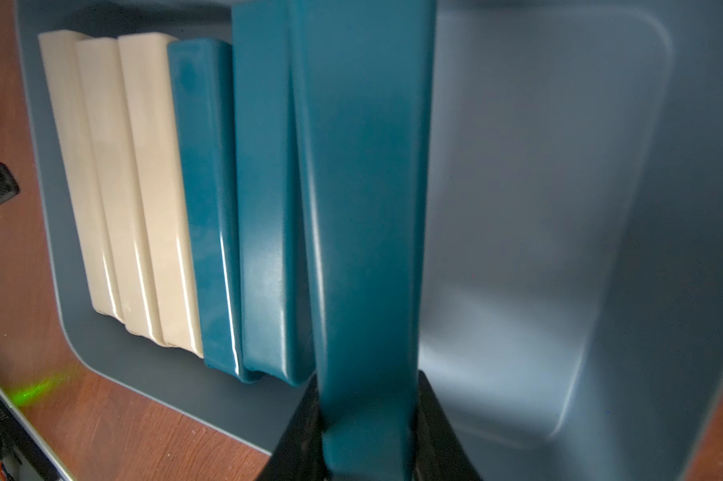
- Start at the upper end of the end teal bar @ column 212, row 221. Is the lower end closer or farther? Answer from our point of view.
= Farther
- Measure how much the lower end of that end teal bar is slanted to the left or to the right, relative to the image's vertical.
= 4 degrees to the right
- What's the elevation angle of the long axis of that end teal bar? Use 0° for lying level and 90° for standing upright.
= 1 degree
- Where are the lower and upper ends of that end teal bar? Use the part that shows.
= column 225, row 389 and column 198, row 35
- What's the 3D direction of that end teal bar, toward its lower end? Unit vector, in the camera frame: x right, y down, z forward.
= x=-0.04, y=0.97, z=0.24
